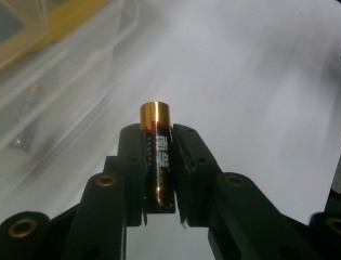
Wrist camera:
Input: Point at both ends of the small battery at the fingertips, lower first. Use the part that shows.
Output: (161, 213) and (154, 102)
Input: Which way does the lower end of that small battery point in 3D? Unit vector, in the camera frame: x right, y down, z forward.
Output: (0.08, 0.87, -0.49)
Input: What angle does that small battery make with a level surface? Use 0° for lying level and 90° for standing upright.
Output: 7 degrees
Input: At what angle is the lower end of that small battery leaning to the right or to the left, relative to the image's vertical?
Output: 4 degrees right
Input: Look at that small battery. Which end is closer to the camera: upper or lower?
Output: lower
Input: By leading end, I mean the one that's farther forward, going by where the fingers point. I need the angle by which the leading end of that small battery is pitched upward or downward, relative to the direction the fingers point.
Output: 42 degrees up
